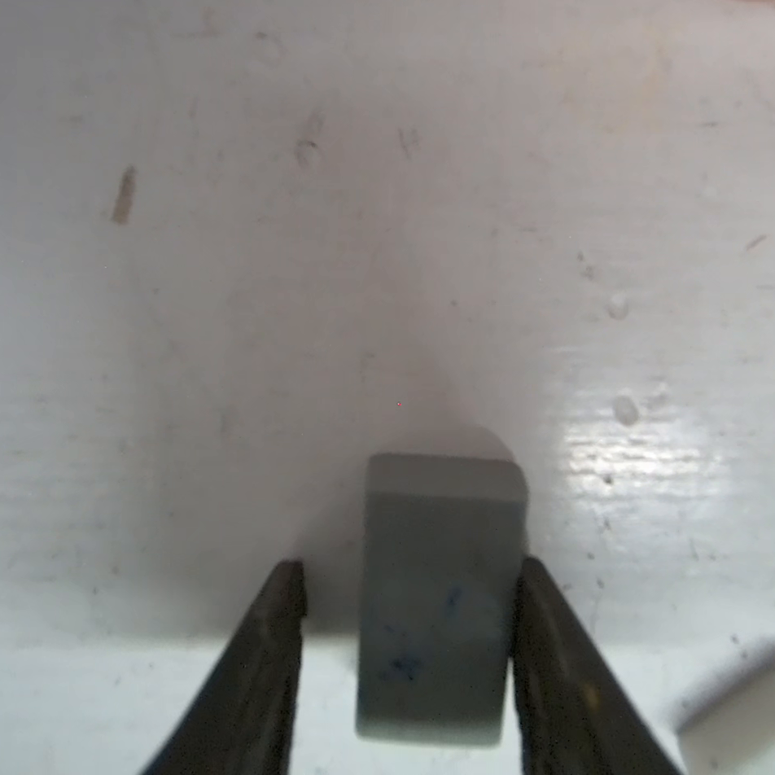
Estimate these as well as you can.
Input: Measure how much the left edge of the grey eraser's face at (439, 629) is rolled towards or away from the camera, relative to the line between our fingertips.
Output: away from the camera by 2°
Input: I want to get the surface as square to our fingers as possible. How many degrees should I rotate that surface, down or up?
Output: turn it down by 22°
